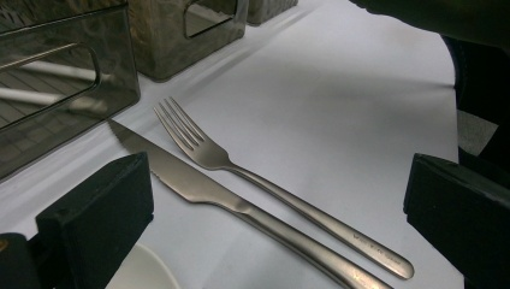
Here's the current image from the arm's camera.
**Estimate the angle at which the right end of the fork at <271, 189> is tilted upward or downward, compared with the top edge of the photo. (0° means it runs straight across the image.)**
downward by 31°

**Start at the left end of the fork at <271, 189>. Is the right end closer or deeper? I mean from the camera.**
closer

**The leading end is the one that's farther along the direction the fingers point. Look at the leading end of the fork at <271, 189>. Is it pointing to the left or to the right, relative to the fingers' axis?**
to the left

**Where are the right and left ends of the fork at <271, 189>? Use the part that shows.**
<413, 273> and <148, 116>

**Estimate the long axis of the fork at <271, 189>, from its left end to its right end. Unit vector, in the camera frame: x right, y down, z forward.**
x=0.85, y=0.47, z=-0.25

